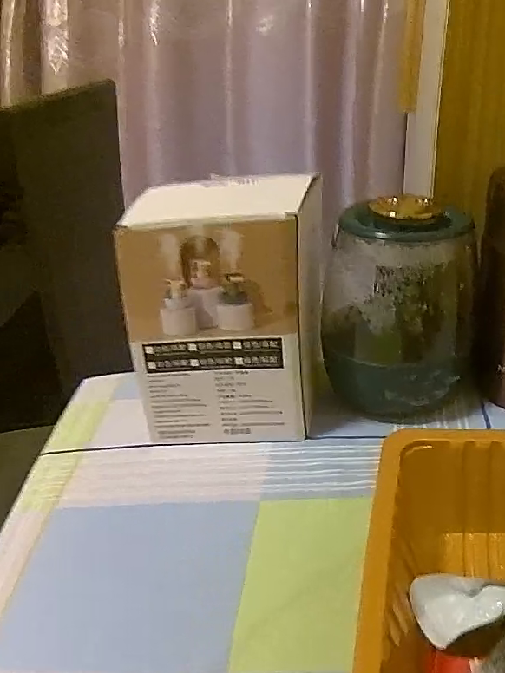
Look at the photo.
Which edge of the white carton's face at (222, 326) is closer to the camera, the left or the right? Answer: right
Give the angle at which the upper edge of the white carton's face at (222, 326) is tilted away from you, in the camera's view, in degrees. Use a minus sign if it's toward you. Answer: -26
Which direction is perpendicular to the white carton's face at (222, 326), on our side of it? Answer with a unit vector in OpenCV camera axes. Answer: (-0.19, 0.44, -0.88)
